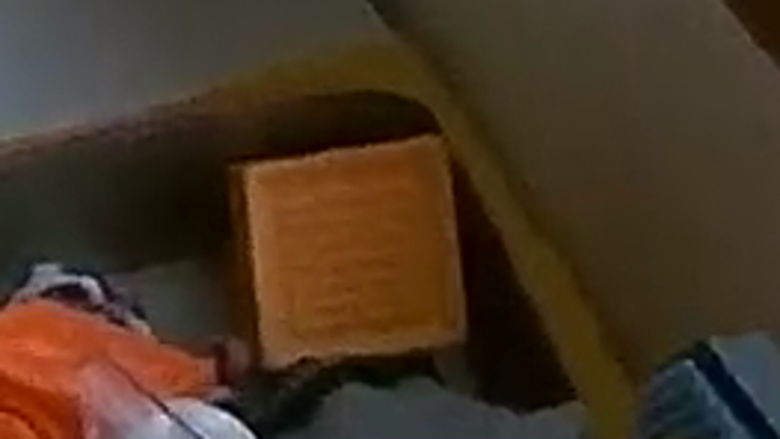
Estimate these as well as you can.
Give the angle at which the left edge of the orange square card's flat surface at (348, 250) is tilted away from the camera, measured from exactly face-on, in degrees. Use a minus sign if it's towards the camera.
-8
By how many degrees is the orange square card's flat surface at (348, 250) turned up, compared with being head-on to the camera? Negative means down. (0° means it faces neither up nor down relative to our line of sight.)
-2
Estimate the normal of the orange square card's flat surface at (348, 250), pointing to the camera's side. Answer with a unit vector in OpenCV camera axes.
x=0.15, y=0.02, z=-0.99
